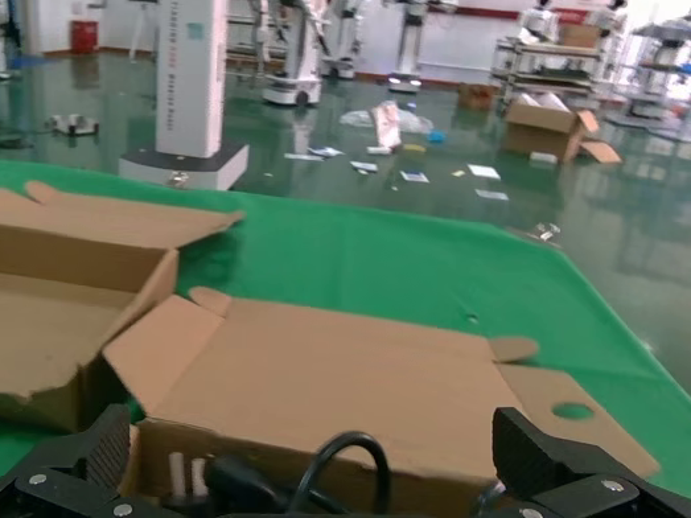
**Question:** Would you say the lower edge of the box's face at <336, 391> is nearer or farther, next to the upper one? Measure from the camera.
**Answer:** nearer

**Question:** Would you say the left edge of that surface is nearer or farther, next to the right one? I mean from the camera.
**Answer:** nearer

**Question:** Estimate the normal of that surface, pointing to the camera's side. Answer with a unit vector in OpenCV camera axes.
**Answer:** x=0.15, y=-0.96, z=-0.23

